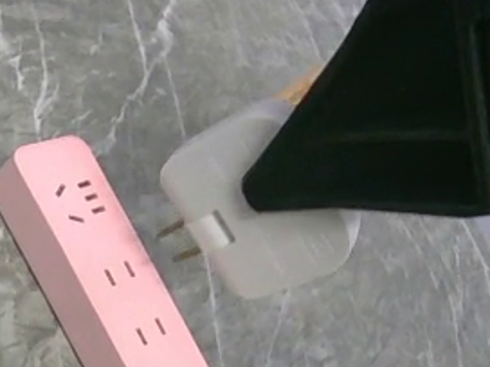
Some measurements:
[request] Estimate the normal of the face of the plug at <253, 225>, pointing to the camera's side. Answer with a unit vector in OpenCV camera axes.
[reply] x=-0.23, y=0.35, z=-0.91
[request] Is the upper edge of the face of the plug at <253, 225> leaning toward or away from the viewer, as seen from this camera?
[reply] toward
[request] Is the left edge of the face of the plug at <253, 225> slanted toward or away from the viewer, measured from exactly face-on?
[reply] away
